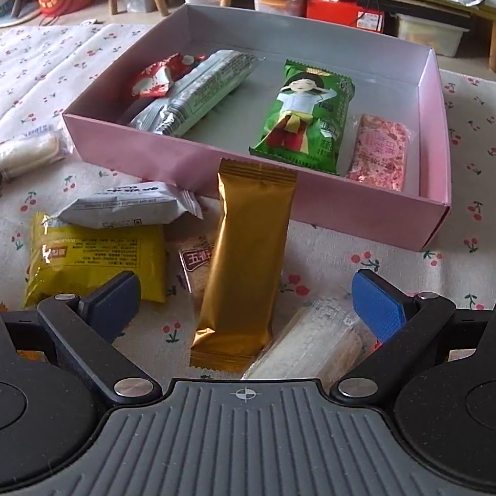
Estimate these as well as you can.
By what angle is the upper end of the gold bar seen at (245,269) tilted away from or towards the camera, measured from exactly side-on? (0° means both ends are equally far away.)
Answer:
4° away from the camera.
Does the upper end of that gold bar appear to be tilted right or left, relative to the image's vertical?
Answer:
Right.
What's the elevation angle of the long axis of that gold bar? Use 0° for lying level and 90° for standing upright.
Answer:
24°.
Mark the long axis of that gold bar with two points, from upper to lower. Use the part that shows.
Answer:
(266,165) and (223,372)
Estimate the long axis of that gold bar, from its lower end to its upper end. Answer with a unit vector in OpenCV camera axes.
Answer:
[0.20, -0.97, 0.12]
